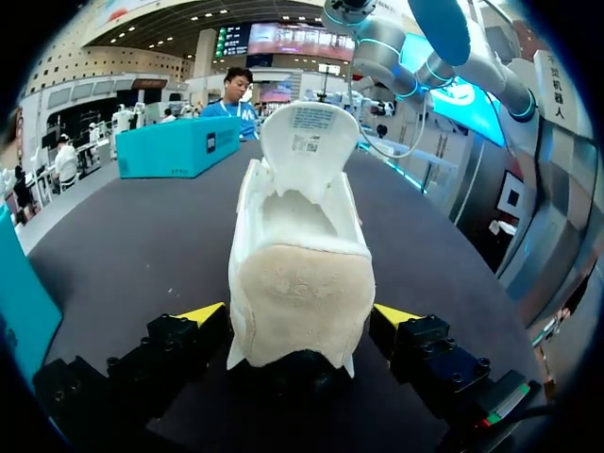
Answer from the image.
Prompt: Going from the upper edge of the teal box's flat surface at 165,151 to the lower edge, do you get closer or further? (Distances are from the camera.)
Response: further

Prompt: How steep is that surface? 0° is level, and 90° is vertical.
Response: 89 degrees

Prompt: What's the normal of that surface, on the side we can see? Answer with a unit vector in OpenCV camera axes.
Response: [-0.02, 0.56, -0.83]

